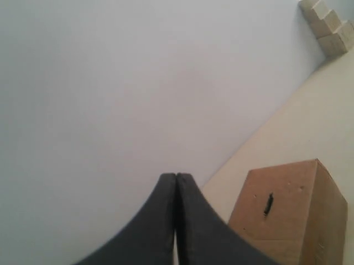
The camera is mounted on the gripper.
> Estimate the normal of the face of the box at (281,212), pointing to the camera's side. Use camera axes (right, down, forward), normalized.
[-0.61, -0.75, -0.26]
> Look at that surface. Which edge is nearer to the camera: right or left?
Right.
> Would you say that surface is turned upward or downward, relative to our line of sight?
Up.
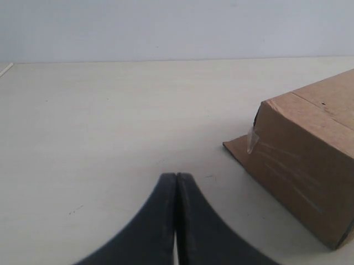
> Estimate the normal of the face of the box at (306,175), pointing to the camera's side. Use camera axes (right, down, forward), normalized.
[-0.86, 0.26, -0.43]
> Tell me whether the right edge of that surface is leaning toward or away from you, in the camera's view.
Toward.
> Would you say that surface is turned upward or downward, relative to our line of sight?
Down.
